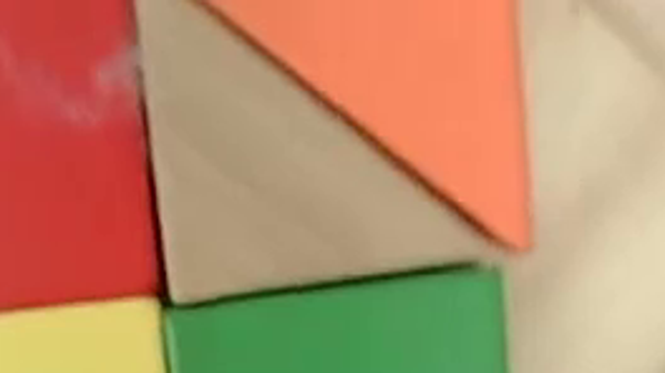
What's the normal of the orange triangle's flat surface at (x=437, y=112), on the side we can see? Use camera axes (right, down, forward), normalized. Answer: x=0.06, y=-0.07, z=-1.00
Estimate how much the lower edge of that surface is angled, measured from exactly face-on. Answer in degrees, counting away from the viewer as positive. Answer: -7
